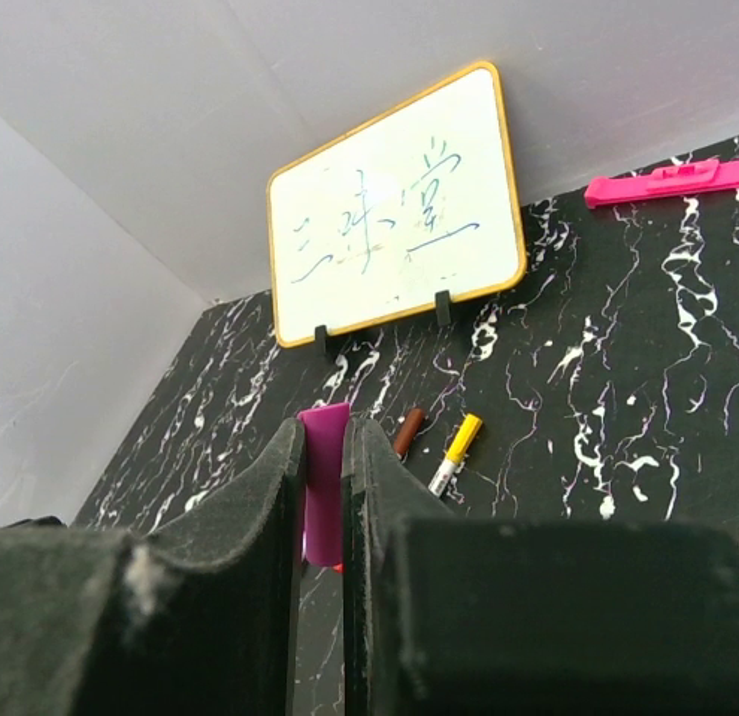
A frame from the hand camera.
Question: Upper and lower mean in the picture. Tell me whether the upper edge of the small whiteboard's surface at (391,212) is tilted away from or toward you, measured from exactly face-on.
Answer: Away from me.

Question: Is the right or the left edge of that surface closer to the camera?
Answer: The right edge.

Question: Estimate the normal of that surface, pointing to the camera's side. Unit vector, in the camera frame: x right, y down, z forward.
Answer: [-0.62, -0.11, -0.78]

